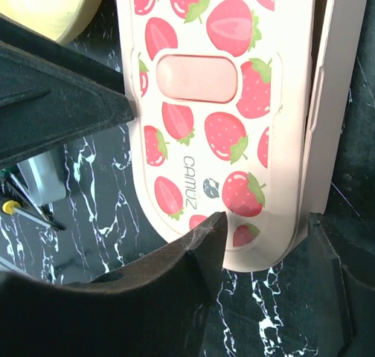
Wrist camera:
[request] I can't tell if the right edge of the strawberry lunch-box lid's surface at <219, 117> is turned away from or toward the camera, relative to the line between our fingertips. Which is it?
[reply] Toward the camera.
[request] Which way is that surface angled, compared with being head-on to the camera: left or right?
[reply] Left.
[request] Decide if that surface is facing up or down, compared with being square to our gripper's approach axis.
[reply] Up.
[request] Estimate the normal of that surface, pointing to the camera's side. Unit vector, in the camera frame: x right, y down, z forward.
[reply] [-0.67, 0.26, -0.69]
